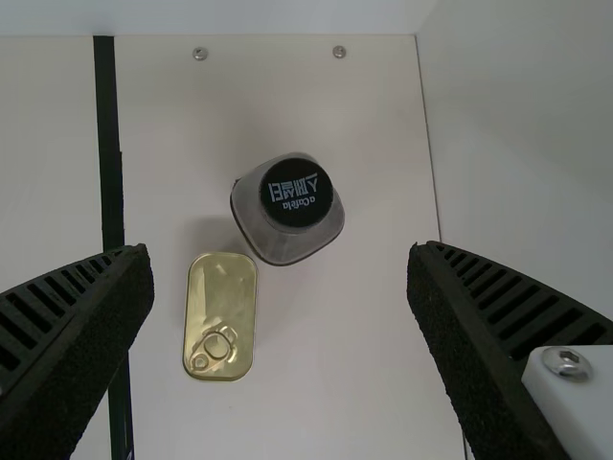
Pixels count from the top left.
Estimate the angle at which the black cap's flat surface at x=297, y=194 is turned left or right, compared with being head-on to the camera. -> right by 5°
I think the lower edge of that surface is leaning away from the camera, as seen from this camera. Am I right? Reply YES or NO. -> NO
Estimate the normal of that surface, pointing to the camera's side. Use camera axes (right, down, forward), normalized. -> [0.12, -0.10, -0.99]
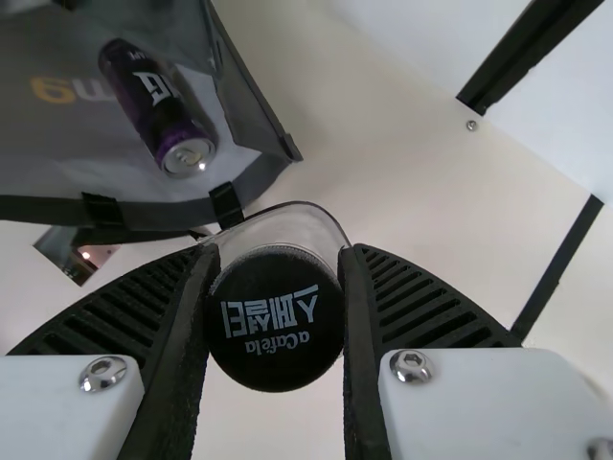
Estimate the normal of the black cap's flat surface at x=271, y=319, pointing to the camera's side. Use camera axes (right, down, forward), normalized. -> [0.02, 0.00, -1.00]
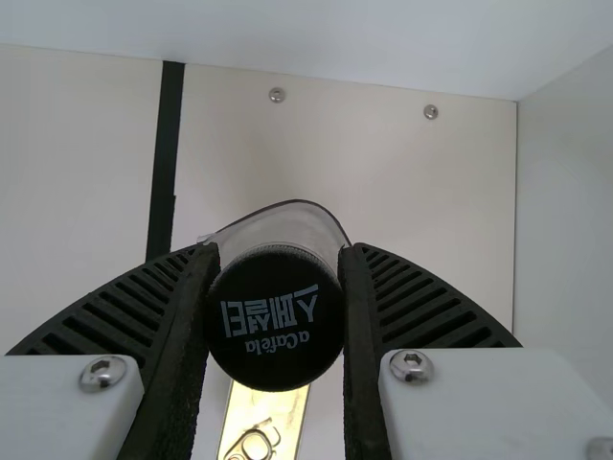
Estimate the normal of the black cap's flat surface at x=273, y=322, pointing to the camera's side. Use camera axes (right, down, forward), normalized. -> [0.02, 0.11, -0.99]
